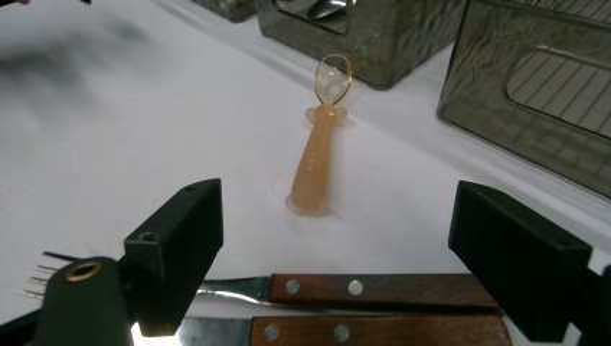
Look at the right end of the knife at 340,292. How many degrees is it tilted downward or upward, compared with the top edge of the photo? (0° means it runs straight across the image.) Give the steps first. Ends: right 496,295; left 198,288
Result: 1 degree down
